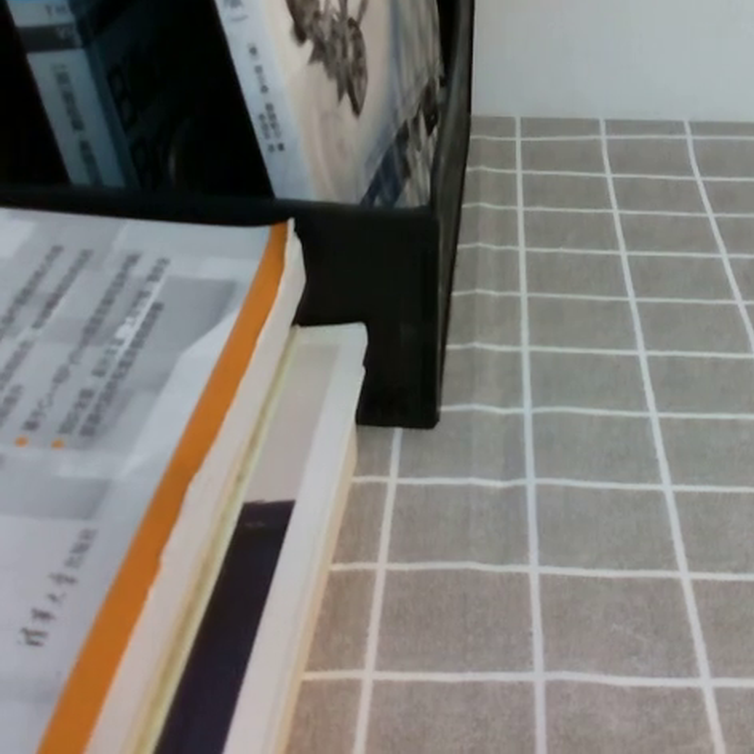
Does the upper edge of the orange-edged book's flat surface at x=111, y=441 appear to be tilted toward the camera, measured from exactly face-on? No
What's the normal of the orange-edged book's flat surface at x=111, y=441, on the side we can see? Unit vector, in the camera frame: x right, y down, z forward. x=-0.01, y=-0.77, z=-0.64
